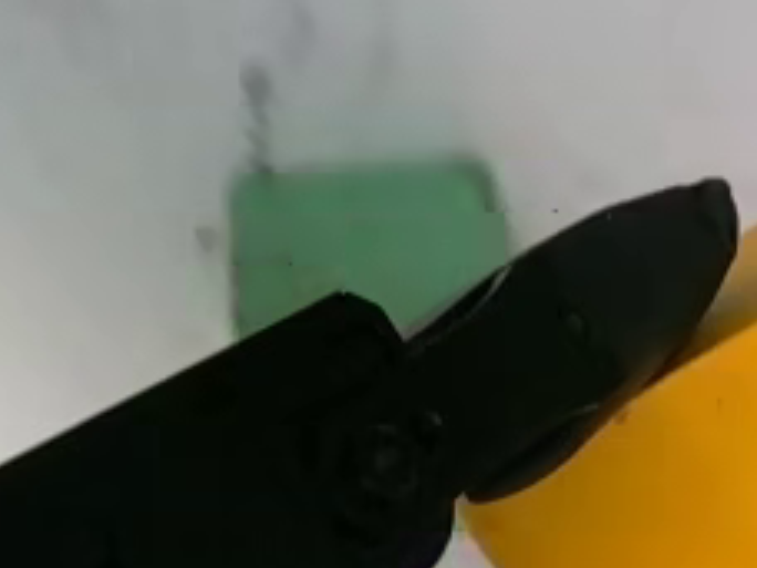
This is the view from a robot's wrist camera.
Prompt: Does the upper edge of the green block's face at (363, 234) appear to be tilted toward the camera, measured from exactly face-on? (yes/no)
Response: No.

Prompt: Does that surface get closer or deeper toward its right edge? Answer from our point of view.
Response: Closer.

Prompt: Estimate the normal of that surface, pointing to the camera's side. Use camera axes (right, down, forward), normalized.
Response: x=-0.13, y=-0.83, z=-0.54

